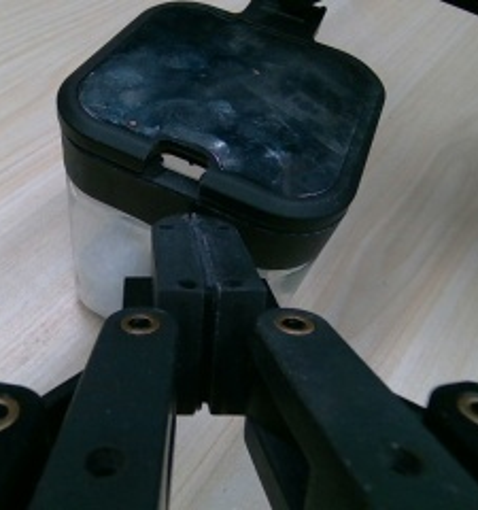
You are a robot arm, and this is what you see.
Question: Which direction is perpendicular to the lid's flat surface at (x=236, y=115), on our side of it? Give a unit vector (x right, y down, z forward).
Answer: [0.23, -0.56, -0.79]

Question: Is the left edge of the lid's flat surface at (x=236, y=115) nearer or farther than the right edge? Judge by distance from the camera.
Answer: Nearer.

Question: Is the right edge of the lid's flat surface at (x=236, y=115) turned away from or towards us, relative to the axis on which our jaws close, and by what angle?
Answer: 5 deg away from us.

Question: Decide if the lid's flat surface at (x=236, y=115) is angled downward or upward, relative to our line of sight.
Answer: Upward.

